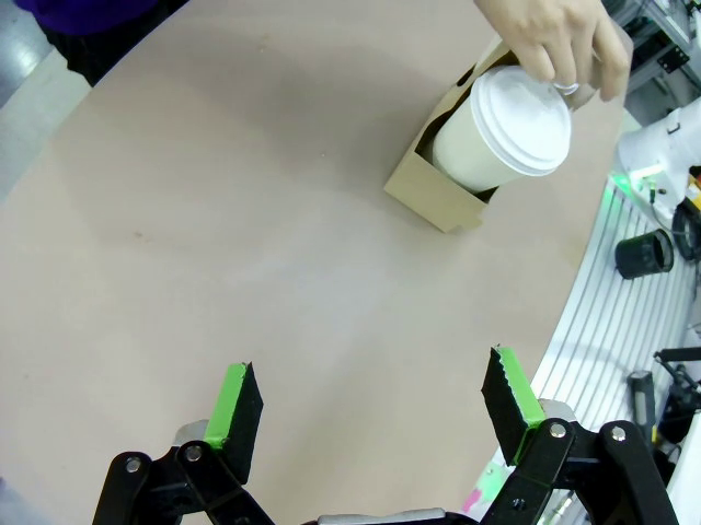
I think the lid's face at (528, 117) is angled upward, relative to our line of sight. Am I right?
Yep
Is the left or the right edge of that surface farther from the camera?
The right edge
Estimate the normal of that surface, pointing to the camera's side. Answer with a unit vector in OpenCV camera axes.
x=0.19, y=-0.09, z=-0.98
